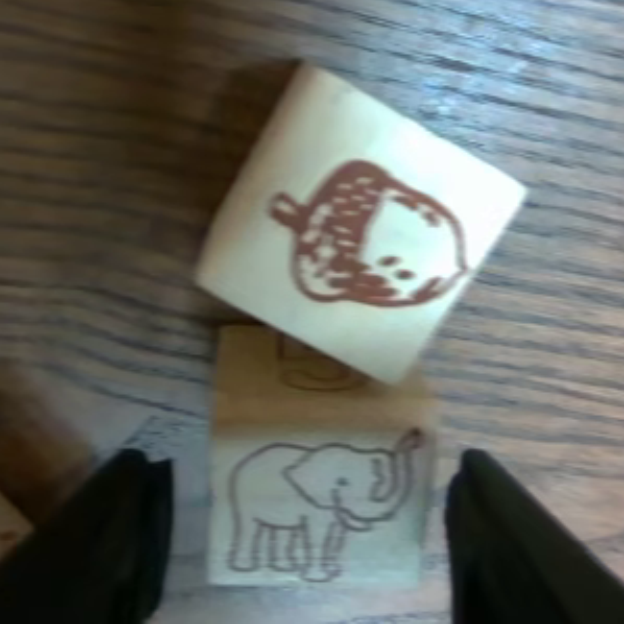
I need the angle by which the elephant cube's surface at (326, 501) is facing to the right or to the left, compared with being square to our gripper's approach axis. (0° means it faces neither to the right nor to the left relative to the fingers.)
1° right.
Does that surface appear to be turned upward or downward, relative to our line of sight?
Down.
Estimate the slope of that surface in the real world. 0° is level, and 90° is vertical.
1°.
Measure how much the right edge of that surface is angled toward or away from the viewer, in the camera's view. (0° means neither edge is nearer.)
4° away.
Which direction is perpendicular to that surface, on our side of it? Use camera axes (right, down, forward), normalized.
x=0.05, y=0.35, z=-0.93
